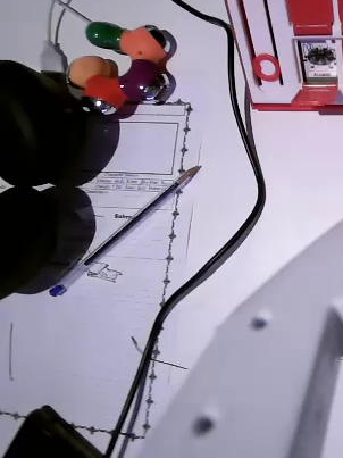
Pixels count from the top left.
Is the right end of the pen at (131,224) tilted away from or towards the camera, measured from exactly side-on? Towards
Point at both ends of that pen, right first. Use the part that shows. (199,165) and (51,294)
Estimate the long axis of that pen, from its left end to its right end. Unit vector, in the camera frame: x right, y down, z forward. x=0.66, y=-0.63, z=-0.41
